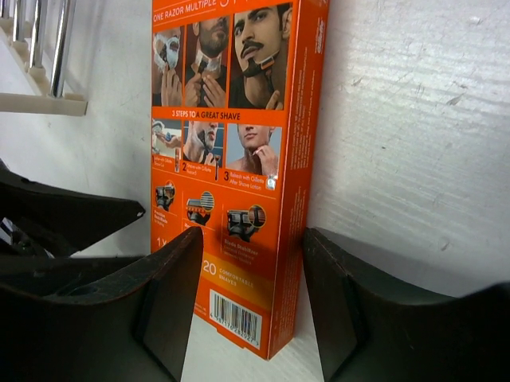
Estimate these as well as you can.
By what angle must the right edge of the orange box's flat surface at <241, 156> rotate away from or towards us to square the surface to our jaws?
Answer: Turn it away from us by 40°
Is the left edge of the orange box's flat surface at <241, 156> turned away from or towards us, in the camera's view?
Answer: Away
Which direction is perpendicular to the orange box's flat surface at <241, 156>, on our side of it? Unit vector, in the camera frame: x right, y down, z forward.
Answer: x=-0.63, y=0.10, z=-0.77
